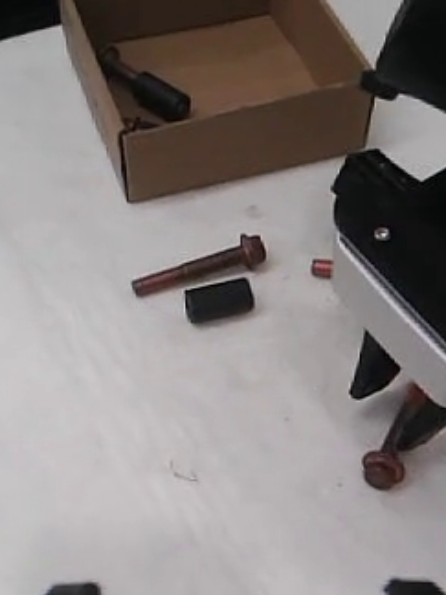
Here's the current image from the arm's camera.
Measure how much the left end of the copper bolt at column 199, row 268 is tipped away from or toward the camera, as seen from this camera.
Toward by 9°
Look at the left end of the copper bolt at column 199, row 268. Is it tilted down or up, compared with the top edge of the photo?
Down
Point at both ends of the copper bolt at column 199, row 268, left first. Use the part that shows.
column 133, row 290 and column 265, row 247
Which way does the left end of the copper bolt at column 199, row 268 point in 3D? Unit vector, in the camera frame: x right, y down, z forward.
[-0.94, 0.31, -0.17]
